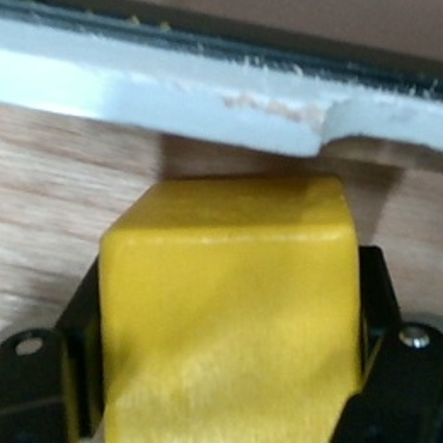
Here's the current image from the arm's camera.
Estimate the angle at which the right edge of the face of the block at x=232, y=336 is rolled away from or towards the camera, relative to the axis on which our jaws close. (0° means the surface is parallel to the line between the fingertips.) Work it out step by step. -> Normal (right, down, forward): (-0.05, 0.31, -0.95)
Line between the fingertips: (1.00, 0.00, -0.09)
Result: Away by 2 degrees
